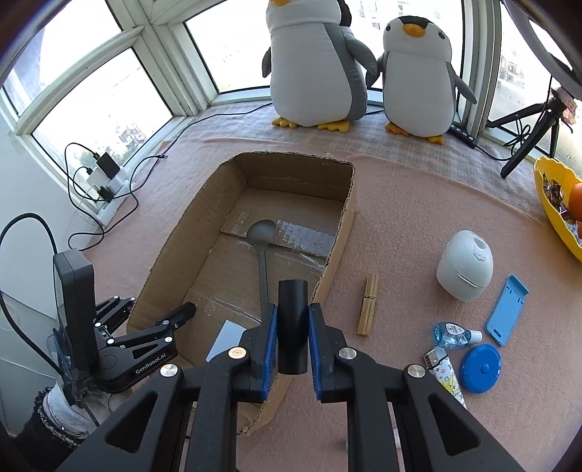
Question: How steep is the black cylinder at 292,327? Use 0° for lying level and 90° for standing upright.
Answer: 14 degrees

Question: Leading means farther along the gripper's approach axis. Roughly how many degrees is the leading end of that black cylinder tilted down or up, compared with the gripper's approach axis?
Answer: up by 62 degrees

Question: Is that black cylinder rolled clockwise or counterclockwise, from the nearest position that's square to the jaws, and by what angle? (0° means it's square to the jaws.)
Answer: 0 degrees

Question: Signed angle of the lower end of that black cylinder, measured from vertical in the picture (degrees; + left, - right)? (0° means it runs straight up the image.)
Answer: 0

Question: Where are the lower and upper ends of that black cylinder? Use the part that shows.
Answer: 292,375 and 292,279

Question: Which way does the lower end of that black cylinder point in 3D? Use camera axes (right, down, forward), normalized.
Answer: [0.00, 0.95, -0.30]

